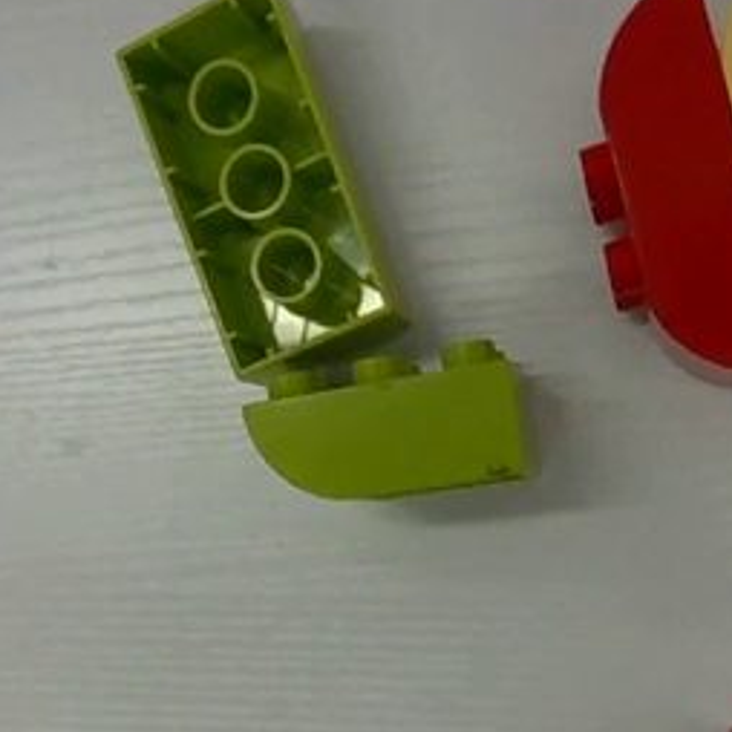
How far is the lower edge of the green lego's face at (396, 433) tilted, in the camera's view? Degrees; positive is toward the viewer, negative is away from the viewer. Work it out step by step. Normal (right, down, forward): [-0.24, -0.10, -0.97]
Result: 3
